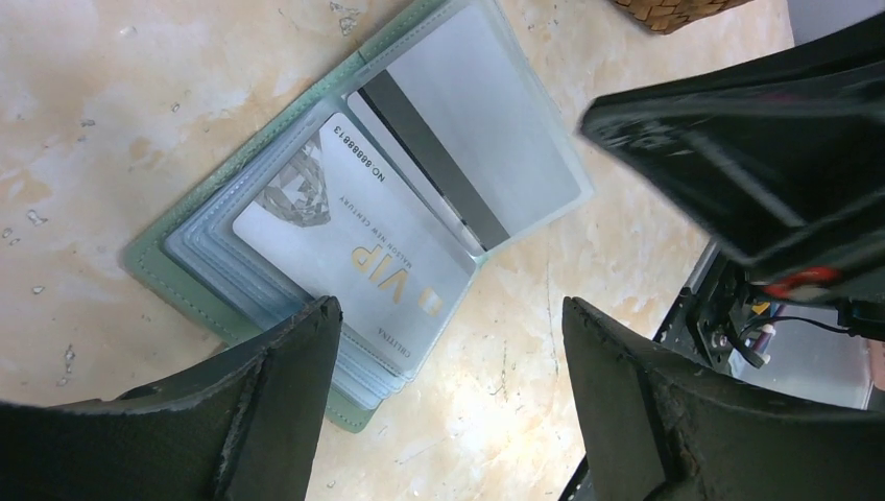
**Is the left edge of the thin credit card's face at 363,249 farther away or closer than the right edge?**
Closer.

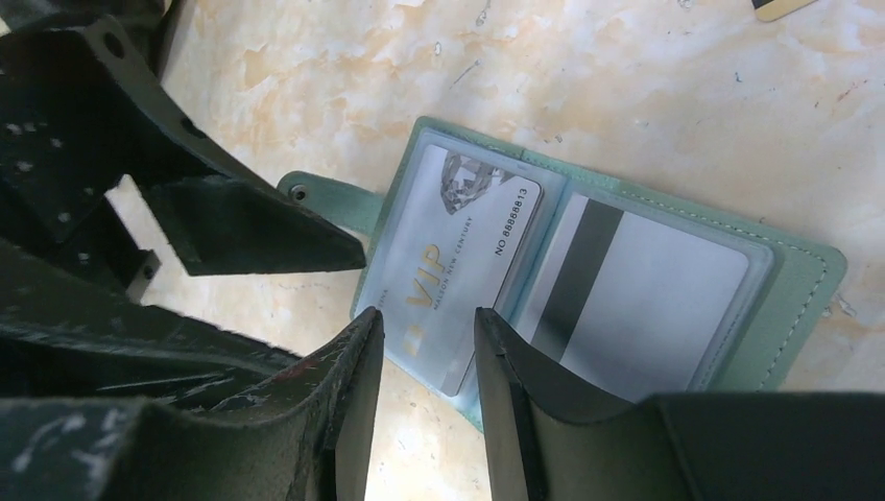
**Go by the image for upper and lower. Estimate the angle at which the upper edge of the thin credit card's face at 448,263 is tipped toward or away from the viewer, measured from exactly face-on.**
Away from the viewer by 3°.

